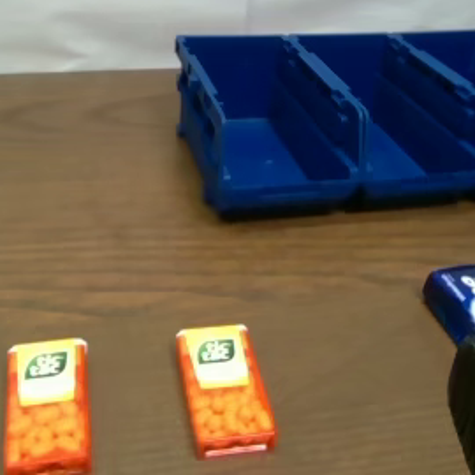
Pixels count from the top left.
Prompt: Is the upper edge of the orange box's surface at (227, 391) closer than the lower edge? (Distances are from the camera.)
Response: no

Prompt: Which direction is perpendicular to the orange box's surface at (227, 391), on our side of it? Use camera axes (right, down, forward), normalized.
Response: (0.08, -0.70, -0.71)

